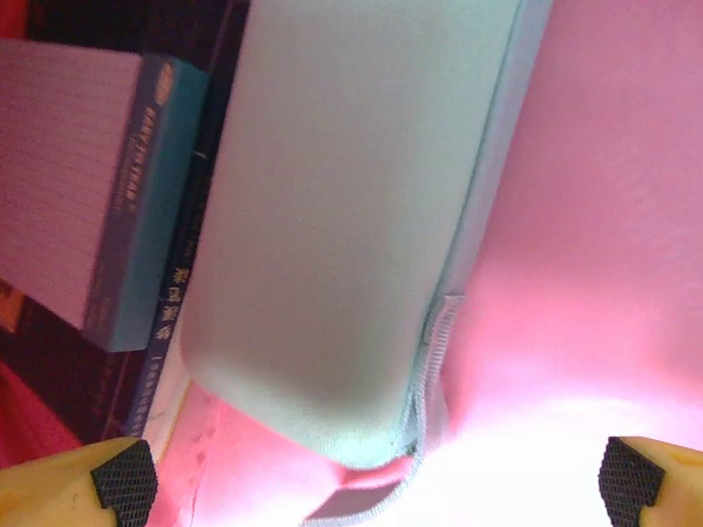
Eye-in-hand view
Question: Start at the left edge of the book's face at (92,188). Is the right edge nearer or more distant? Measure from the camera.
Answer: nearer

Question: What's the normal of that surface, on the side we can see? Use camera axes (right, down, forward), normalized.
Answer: x=-0.48, y=-0.07, z=-0.87

